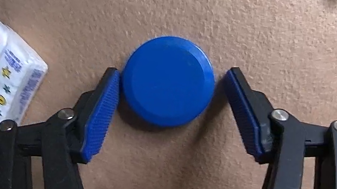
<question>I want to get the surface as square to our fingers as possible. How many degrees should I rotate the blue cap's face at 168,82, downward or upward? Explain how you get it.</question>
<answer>Normal (right, down, forward): (-0.08, 0.13, -0.99)
Fingers: (0.01, -0.58, 0.81)
Result: turn it 28 degrees down</answer>
